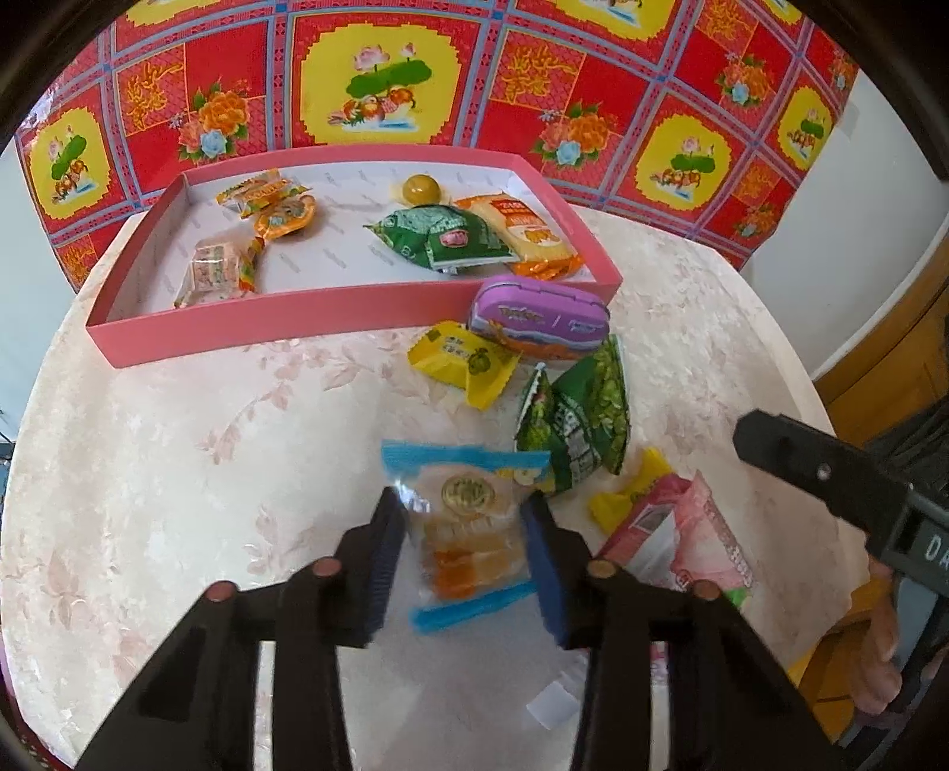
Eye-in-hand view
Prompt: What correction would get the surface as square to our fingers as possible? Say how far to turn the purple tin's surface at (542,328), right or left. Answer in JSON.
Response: {"turn": "right", "degrees": 4}

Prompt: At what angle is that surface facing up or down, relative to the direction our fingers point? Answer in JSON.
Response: {"direction": "down", "degrees": 45}

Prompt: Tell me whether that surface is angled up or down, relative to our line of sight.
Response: Down.

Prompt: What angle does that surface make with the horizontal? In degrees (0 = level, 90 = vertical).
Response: 89 degrees.

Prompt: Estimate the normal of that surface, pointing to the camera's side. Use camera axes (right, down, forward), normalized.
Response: [-0.03, 0.84, -0.55]

